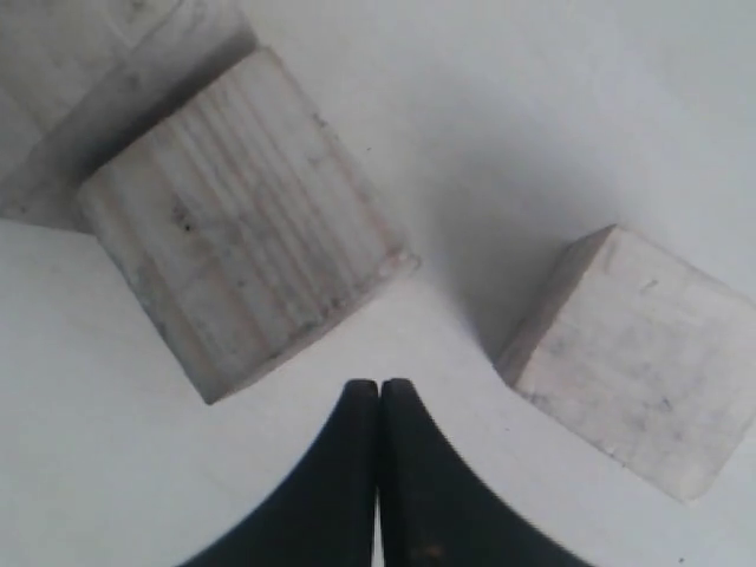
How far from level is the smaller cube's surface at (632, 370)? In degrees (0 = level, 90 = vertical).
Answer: 1 deg
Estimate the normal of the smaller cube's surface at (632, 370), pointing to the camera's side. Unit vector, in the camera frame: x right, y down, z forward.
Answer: x=-0.12, y=-0.02, z=-0.99
